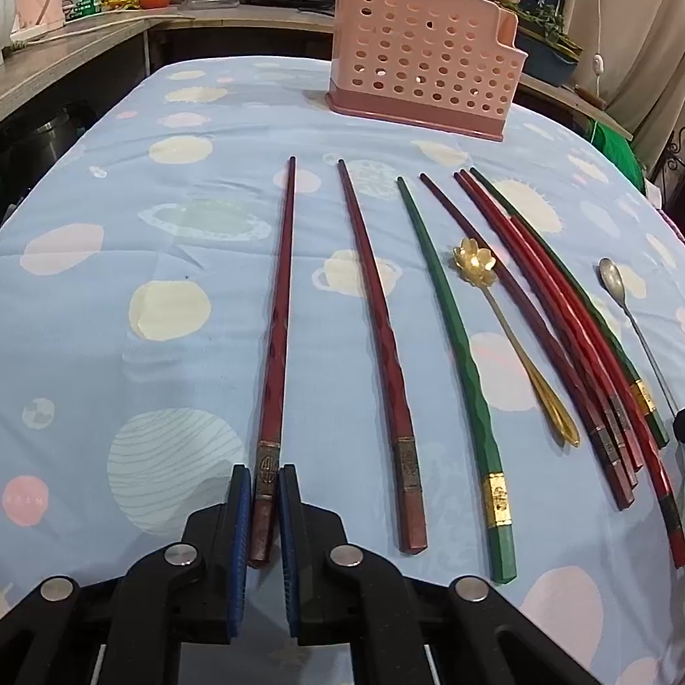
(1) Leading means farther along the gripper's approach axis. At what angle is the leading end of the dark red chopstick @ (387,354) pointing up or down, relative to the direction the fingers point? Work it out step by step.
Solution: Ends: upper (339,160); lower (415,553)
Axis, lower to upper (right, down, forward): (-0.10, -0.79, 0.61)
Fingers: (-0.20, -0.20, 0.96)
Result: up by 41°
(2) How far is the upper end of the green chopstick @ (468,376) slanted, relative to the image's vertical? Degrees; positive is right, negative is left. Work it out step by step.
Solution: Ends: upper (397,178); lower (505,583)
Result: -15
